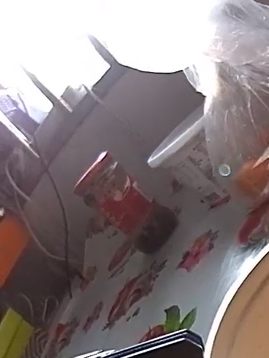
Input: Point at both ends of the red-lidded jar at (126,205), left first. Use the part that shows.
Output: (88,167) and (165,243)
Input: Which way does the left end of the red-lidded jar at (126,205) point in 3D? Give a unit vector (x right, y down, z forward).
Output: (-0.70, -0.70, -0.14)
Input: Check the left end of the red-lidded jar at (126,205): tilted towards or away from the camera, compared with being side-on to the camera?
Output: towards
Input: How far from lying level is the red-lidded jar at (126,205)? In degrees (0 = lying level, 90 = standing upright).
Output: 87°
